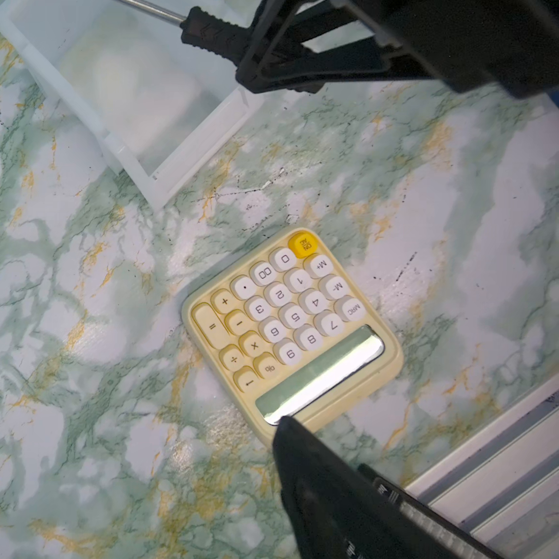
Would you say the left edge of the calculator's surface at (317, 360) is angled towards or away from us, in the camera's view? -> Towards us
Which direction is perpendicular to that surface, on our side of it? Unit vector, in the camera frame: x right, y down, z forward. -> [0.36, 0.04, -0.93]
